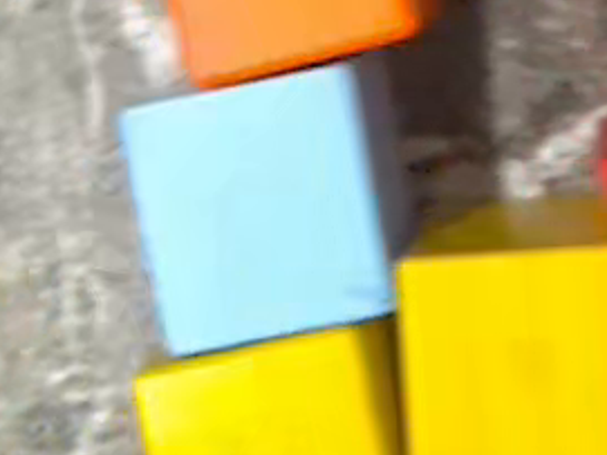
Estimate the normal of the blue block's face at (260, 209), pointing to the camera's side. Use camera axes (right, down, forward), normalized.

[-0.21, 0.22, -0.95]

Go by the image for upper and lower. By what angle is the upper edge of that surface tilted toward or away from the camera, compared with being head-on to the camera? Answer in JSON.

{"direction": "toward", "degrees": 12}

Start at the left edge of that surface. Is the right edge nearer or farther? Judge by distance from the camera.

nearer

